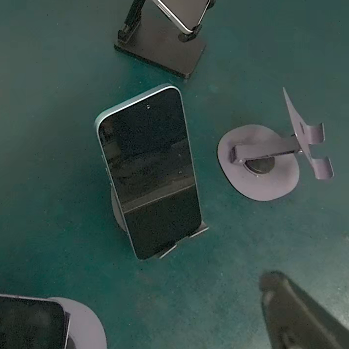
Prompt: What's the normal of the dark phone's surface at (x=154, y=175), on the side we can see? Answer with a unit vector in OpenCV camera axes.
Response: x=0.51, y=0.50, z=-0.70

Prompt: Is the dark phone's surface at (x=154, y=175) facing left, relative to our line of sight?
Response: nope

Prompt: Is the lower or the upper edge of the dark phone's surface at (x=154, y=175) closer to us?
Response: the upper edge

